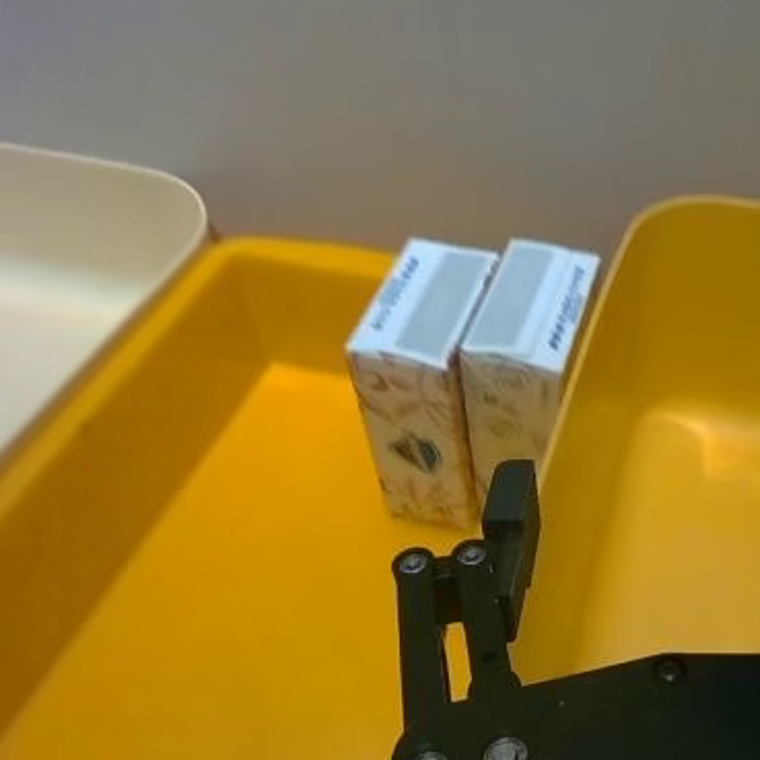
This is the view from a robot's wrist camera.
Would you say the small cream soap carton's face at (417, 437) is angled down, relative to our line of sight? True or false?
True
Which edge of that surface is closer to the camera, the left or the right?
The right edge
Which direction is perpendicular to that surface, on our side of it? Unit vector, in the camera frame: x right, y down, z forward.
(-0.37, 0.72, -0.59)
